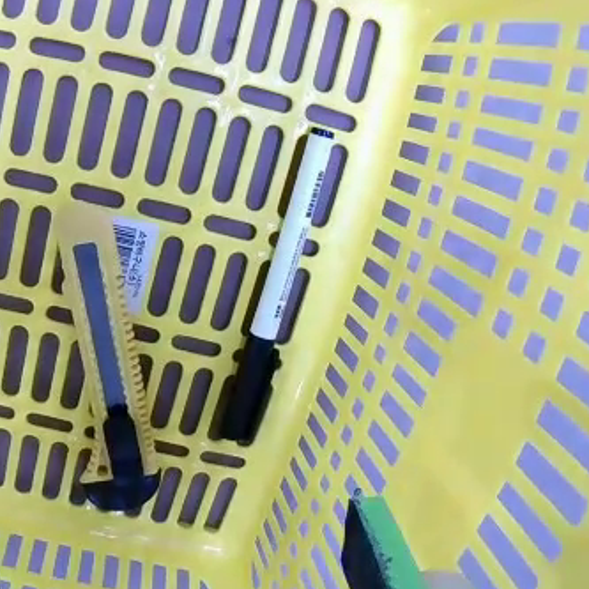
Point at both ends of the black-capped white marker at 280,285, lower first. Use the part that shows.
234,441 and 320,128

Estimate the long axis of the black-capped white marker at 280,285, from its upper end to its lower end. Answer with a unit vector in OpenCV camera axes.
(-0.27, 0.93, 0.23)

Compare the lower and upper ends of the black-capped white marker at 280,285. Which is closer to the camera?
The upper end.

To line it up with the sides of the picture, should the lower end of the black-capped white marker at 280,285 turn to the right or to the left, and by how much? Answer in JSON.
{"turn": "right", "degrees": 16}

